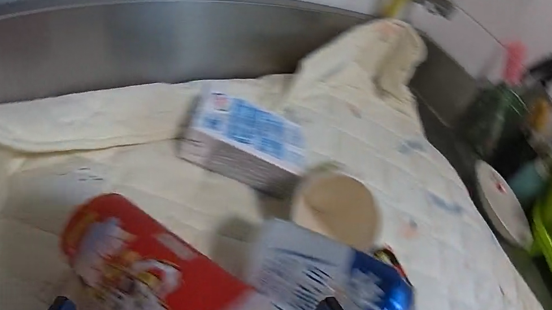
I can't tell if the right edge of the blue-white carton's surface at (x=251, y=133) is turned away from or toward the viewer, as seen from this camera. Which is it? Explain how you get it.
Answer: Normal (right, down, forward): x=0.48, y=-0.57, z=-0.67
Result: Away from the viewer.
